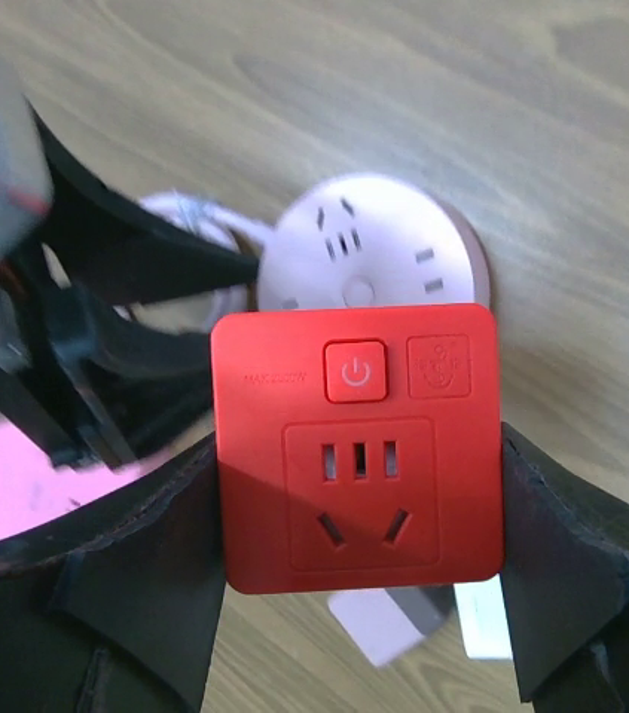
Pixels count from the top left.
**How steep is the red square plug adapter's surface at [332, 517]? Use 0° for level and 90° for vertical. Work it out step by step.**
Normal (right, down, forward): x=-0.10, y=-0.01, z=-1.00
Up: x=-0.46, y=0.05, z=-0.88
Result: 22 degrees

